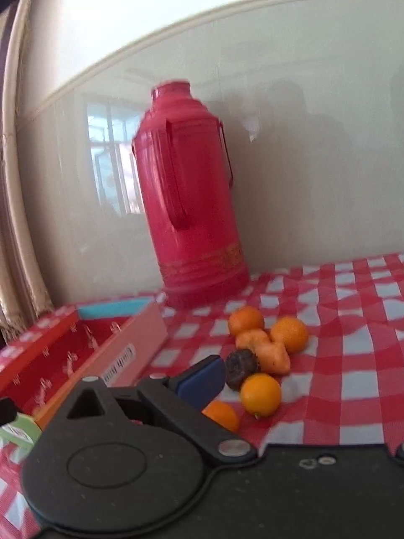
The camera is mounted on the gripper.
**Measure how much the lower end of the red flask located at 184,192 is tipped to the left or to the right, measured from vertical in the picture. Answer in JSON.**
{"direction": "right", "degrees": 11}

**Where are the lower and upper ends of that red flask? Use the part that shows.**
211,303 and 169,81

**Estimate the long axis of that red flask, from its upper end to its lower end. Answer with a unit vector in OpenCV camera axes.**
x=0.25, y=0.93, z=0.28

